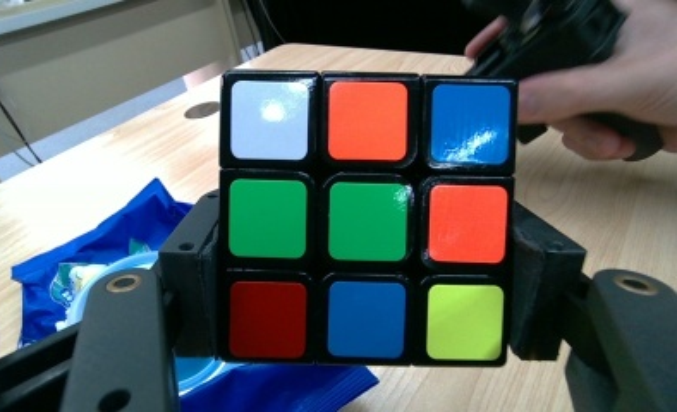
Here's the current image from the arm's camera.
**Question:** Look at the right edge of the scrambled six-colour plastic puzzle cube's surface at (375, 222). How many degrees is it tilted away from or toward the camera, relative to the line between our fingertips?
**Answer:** toward the camera by 3°

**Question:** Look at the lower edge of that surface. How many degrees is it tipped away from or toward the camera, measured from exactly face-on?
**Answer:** away from the camera by 4°

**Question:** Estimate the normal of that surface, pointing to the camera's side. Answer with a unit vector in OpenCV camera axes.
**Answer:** (0.02, 0.03, -1.00)

